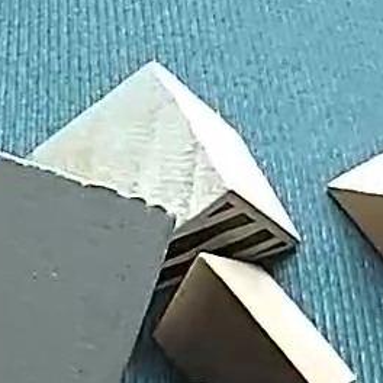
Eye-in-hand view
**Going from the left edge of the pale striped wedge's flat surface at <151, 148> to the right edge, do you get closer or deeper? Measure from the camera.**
closer

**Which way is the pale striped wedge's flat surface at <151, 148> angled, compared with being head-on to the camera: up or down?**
up

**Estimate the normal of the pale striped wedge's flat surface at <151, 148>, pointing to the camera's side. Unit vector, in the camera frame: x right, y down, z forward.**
(-0.38, -0.30, -0.87)

